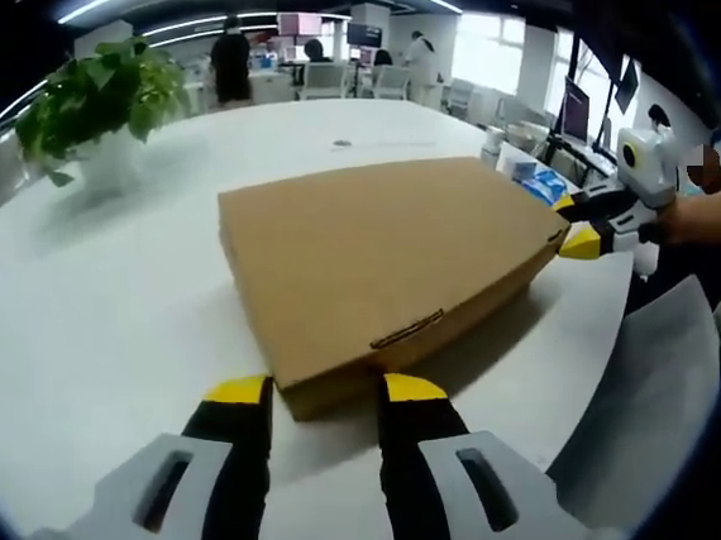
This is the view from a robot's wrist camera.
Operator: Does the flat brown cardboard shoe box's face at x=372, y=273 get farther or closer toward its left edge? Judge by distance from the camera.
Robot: Closer
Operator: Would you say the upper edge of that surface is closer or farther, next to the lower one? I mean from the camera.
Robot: Farther
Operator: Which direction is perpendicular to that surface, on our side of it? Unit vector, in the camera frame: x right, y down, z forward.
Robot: [0.12, -0.68, -0.72]
